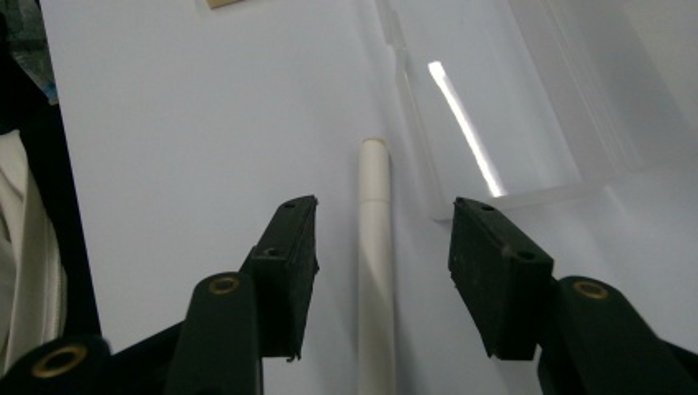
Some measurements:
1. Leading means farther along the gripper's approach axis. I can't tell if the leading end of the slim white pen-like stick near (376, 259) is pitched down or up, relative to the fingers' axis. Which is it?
Up.
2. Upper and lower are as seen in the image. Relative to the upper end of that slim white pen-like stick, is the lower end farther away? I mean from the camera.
No.
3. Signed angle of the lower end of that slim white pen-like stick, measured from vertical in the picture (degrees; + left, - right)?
-1
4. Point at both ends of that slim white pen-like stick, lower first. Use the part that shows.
(377, 394) and (374, 138)
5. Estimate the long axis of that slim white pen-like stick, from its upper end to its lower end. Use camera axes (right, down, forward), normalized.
(-0.01, 0.94, -0.33)
